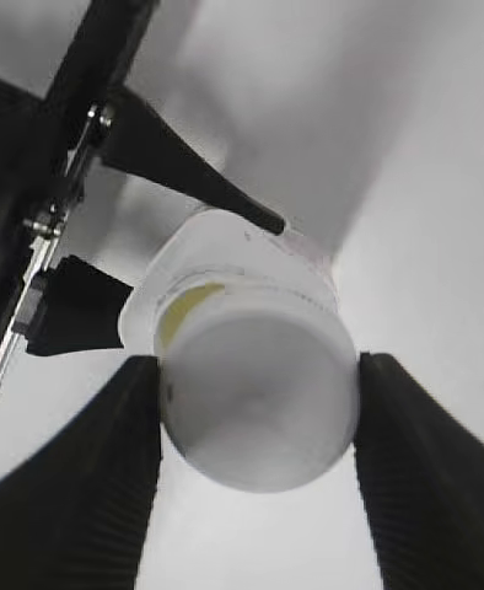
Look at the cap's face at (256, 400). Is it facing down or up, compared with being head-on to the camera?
Down
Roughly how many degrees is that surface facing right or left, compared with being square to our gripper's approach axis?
5 deg left
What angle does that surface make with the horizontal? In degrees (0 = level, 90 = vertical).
9 deg
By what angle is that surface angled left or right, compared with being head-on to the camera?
4 deg left
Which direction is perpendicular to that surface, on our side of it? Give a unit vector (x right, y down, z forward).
(-0.09, 0.10, -0.99)
